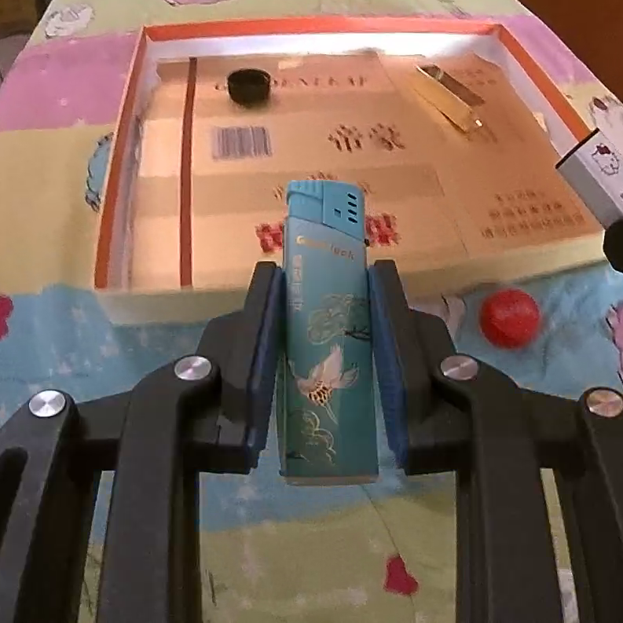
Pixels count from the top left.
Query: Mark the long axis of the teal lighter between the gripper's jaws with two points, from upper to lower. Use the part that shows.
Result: 322,180 and 332,484
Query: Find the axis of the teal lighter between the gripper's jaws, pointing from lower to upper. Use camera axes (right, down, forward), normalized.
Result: x=-0.02, y=-0.96, z=0.26
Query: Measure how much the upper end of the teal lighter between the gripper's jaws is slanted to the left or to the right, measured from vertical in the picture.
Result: 2° to the left
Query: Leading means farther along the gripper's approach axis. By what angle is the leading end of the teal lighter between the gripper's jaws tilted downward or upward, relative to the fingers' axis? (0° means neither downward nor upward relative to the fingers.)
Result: 40° upward
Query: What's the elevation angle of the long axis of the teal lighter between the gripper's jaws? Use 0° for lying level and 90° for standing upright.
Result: 11°
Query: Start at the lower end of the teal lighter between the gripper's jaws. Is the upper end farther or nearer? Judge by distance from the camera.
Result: Farther
